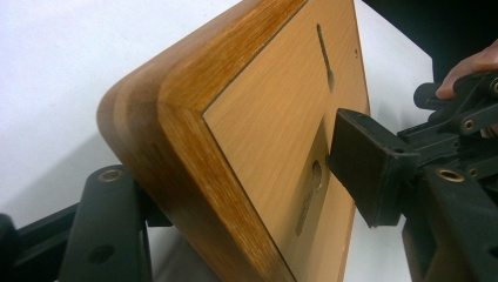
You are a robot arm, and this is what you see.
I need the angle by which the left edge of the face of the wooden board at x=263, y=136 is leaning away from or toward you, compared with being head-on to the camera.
56° toward me
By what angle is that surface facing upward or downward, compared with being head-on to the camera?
5° upward
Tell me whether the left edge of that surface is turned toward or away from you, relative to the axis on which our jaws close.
Toward me
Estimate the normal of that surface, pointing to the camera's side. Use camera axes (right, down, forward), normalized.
(0.80, -0.04, -0.60)
